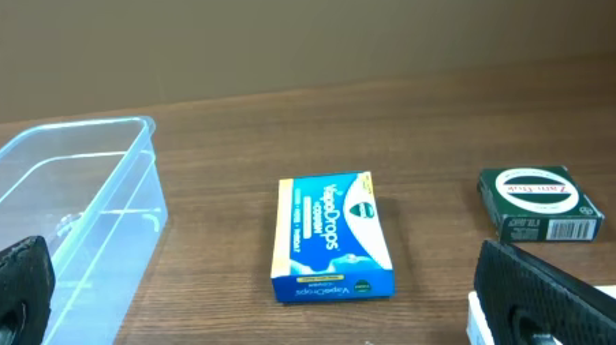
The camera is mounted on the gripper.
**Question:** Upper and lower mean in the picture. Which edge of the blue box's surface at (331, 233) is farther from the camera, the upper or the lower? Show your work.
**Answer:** Normal (right, down, forward): x=-0.14, y=-0.80, z=-0.58
Result: the upper edge

